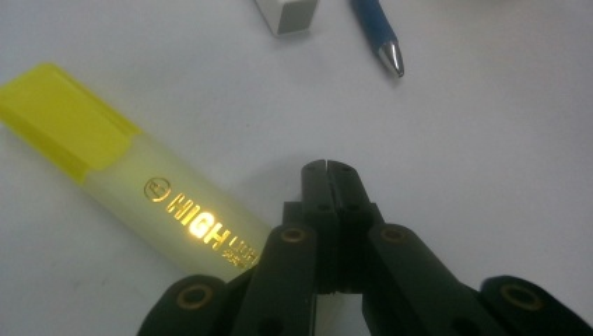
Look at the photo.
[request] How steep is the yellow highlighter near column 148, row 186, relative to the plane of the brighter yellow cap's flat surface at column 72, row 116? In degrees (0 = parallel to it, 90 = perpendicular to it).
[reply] 1 degree.
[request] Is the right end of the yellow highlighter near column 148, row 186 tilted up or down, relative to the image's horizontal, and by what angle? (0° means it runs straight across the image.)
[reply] Down by 39 degrees.
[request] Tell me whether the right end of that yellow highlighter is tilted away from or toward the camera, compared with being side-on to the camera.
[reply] Toward.
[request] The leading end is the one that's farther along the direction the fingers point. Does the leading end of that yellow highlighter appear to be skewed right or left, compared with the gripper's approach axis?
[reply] Left.
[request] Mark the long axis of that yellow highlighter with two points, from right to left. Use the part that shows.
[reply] column 252, row 268 and column 13, row 78
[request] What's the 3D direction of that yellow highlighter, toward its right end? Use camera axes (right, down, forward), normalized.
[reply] (0.80, 0.59, -0.09)
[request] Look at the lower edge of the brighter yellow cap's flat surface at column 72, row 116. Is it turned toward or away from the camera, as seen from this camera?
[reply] Toward.
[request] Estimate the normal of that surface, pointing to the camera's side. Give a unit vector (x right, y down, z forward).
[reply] (0.20, -0.39, -0.90)
